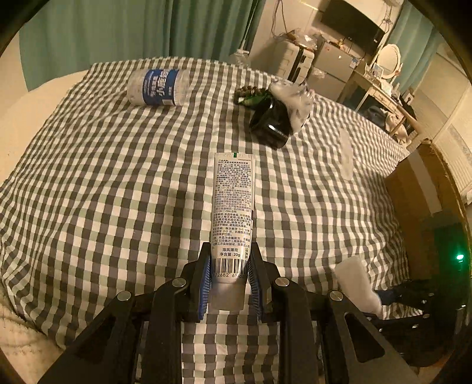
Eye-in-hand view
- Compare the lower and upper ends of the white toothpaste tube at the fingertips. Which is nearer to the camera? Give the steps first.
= Ends: upper [234, 152]; lower [227, 312]
Axis, lower to upper (right, down, forward): [0.03, -0.93, 0.37]
Result: the lower end
